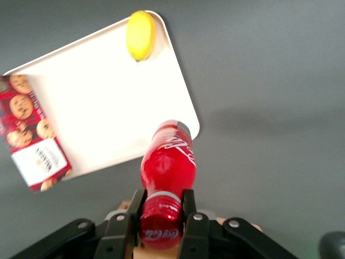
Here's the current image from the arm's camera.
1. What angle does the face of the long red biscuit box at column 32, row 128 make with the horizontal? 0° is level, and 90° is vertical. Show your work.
Normal (right, down, forward): (0.90, -0.26, -0.35)
Up: (-0.12, 0.28, -0.95)
Result: 81°
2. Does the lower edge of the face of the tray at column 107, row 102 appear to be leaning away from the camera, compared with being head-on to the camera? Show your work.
Normal (right, down, forward): (-0.12, 0.28, -0.95)
Result: yes
